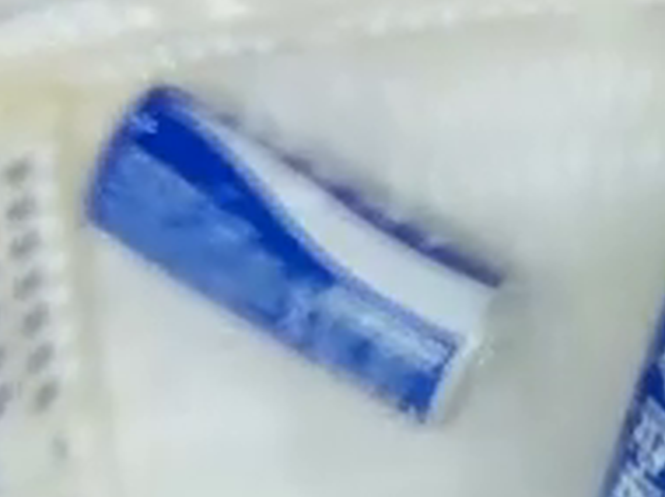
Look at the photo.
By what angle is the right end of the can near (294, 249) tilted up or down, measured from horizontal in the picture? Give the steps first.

Ends: right (479, 360); left (112, 135)
Result: 32° down.

